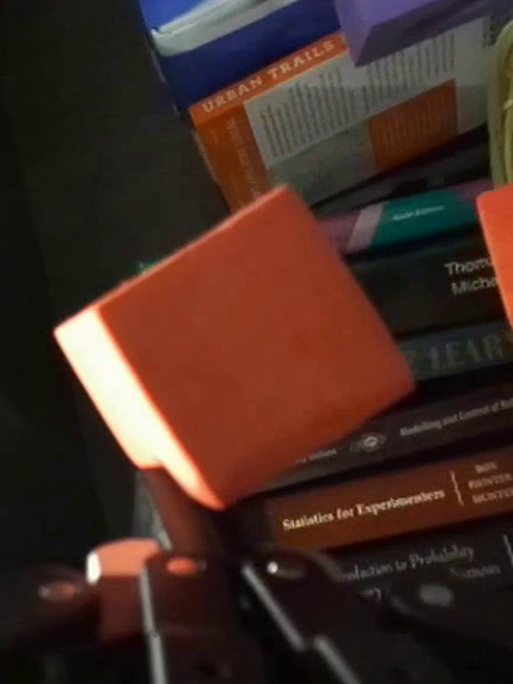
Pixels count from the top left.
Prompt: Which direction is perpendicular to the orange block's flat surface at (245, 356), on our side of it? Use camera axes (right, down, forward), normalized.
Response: x=0.26, y=-0.18, z=-0.95

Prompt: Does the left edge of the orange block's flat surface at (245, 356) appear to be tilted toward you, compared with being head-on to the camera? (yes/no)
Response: Yes.

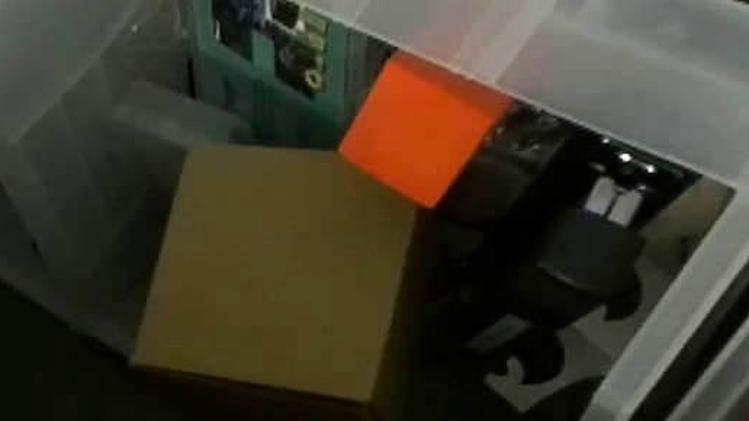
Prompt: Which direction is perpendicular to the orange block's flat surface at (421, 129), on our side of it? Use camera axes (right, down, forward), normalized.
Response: x=-0.36, y=0.37, z=-0.86

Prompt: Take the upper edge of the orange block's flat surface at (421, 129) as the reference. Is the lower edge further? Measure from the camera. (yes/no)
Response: Yes.

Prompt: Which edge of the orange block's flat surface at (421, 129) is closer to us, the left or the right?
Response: Right.

